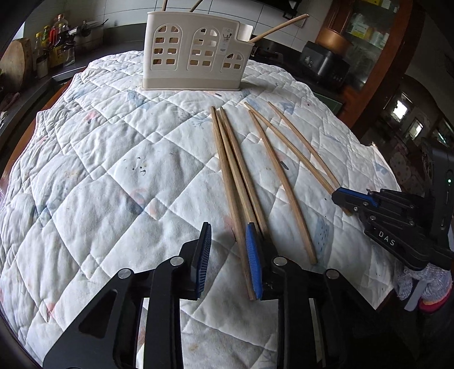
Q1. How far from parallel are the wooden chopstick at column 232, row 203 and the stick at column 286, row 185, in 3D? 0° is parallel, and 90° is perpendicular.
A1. 2 degrees

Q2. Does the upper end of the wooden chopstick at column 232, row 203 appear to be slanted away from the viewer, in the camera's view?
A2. yes

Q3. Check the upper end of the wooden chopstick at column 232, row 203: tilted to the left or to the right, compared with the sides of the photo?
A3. left

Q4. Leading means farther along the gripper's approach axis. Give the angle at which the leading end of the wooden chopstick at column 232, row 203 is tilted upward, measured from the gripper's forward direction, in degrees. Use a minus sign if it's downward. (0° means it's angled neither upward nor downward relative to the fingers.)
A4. 41

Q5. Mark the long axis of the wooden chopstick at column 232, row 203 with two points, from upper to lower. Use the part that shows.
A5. column 212, row 106 and column 253, row 299

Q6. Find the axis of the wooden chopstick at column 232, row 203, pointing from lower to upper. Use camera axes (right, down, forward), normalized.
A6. [-0.17, -0.82, 0.54]

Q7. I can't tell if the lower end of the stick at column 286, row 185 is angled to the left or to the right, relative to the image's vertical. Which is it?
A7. right

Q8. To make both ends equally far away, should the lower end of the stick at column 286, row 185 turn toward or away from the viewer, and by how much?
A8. turn it 36 degrees away from the viewer

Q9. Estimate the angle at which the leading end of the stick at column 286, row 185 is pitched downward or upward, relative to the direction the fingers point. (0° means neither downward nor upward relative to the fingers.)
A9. 39 degrees up

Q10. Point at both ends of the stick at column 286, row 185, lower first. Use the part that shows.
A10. column 315, row 264 and column 249, row 110

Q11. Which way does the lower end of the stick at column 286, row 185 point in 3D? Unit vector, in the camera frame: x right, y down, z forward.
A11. [0.17, 0.80, -0.57]

